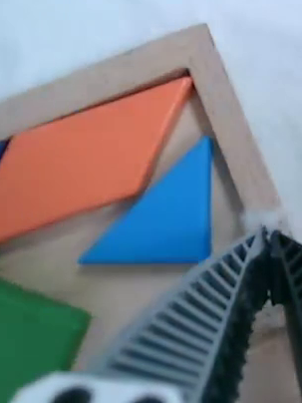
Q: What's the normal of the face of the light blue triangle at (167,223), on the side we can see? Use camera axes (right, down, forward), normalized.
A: x=-0.32, y=0.02, z=-0.95
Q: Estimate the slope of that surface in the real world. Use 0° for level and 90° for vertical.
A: 6°.
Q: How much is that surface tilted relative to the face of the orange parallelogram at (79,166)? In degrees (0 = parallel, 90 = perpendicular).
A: 3°.
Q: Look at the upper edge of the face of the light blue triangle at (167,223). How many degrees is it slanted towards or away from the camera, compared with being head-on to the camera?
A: 4° towards.
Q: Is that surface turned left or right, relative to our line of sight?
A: Left.
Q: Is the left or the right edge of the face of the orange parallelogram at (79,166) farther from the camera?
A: Left.
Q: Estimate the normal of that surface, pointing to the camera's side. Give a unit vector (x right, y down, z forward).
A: x=-0.28, y=-0.01, z=-0.96
